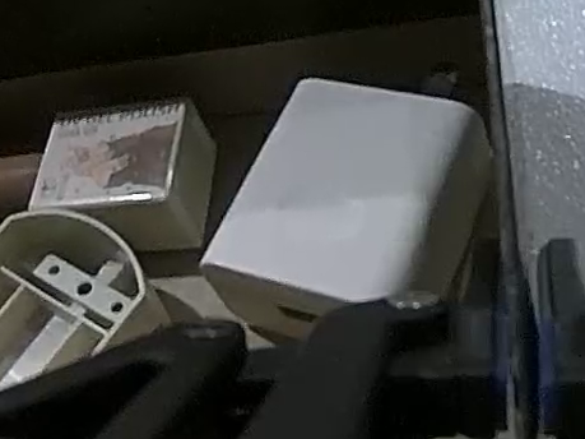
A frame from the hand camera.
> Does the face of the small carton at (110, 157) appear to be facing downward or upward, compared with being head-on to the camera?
upward
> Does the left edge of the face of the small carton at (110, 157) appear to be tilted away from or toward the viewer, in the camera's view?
away from the viewer
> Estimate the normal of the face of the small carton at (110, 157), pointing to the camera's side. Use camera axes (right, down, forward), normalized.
[-0.30, -0.54, -0.79]
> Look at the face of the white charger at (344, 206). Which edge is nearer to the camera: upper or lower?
the lower edge
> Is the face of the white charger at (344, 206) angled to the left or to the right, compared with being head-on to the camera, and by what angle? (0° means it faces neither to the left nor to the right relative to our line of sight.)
to the left by 18 degrees
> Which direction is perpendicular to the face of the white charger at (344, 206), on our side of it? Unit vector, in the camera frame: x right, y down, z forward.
[-0.31, -0.54, -0.79]
